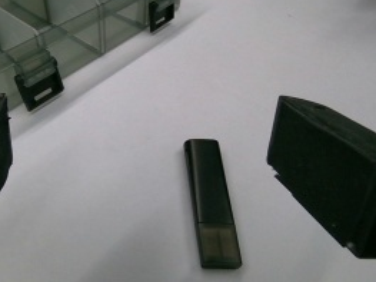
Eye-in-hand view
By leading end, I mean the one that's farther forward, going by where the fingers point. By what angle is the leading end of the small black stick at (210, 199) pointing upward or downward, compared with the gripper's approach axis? upward by 30°
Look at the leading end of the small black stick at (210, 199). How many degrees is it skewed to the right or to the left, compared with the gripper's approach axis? to the right by 3°
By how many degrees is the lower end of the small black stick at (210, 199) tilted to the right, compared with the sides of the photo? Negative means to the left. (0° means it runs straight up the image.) 9
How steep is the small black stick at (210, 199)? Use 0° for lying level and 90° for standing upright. 2°
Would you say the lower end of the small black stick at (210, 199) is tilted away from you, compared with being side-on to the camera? no
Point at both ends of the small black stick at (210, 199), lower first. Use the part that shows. (221, 269) and (200, 137)
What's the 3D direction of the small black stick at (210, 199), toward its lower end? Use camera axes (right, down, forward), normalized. (0.09, 0.80, -0.59)
